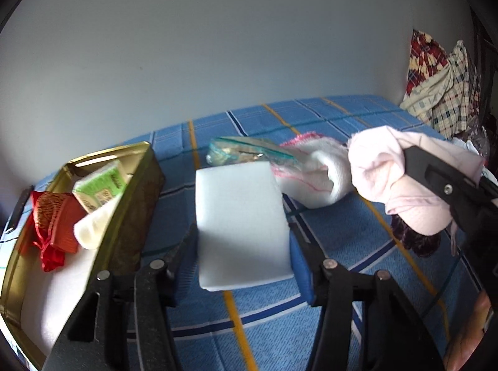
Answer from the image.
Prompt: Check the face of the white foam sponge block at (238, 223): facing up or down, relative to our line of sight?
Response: Up.

